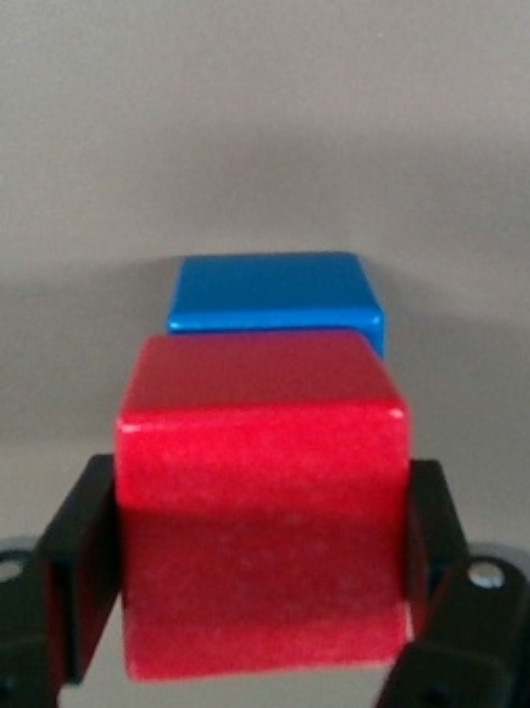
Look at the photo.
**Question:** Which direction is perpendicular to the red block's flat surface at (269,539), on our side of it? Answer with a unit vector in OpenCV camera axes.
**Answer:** [0.02, 0.27, -0.96]

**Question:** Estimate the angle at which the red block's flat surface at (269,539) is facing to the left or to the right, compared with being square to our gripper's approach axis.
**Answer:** 5 deg right

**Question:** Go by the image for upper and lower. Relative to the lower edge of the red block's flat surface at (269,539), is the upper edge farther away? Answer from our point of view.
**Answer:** No

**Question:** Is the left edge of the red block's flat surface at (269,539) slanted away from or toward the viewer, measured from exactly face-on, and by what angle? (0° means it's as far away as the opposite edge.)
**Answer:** 2 deg toward

